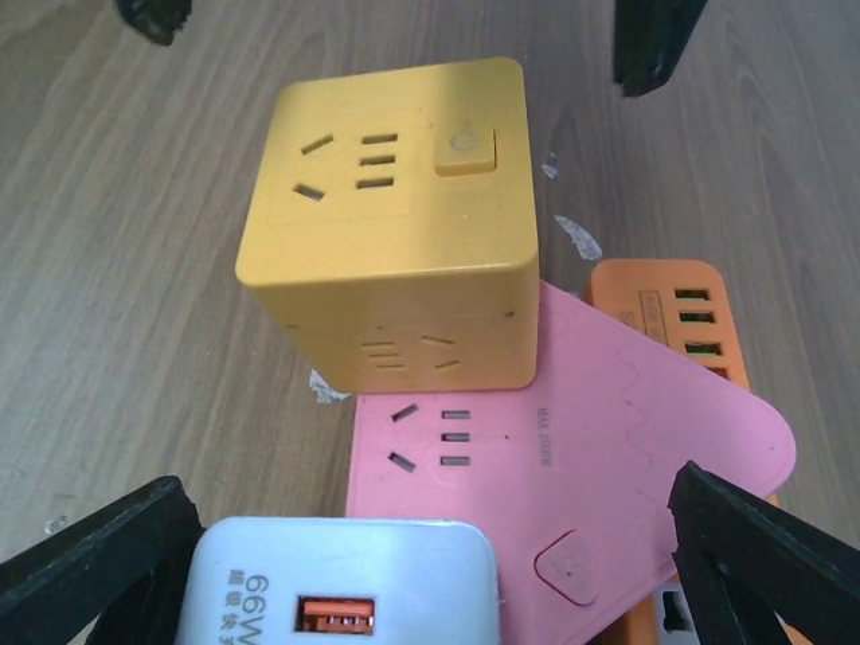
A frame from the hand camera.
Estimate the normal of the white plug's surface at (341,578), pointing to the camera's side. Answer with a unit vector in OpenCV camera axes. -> [-0.11, -0.47, -0.88]
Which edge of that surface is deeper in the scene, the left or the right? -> the left edge
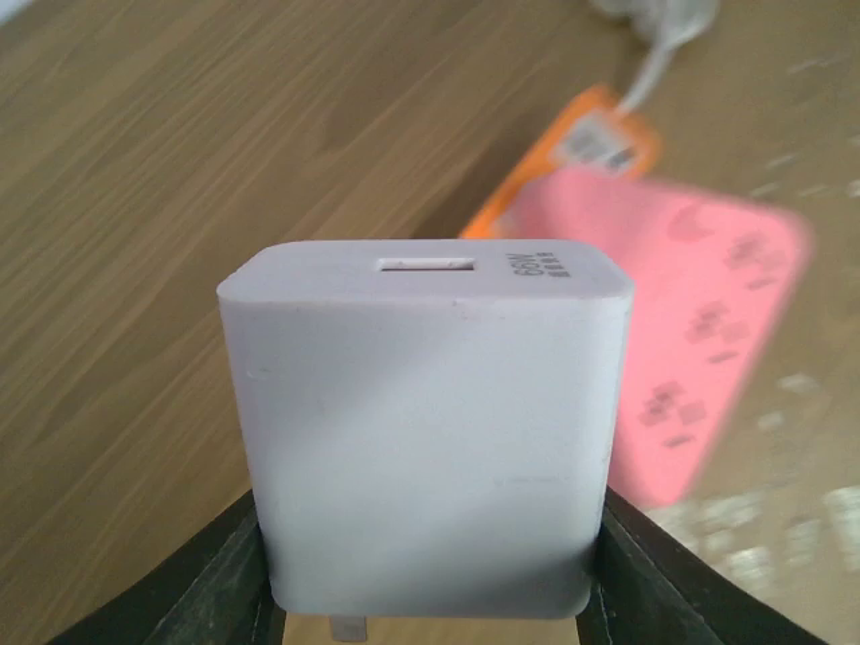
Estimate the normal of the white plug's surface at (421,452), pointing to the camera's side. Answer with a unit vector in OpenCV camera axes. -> [-0.03, 0.34, -0.94]
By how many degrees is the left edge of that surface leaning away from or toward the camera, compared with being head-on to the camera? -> 3° away from the camera
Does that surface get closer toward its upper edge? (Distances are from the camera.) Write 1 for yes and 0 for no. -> 1
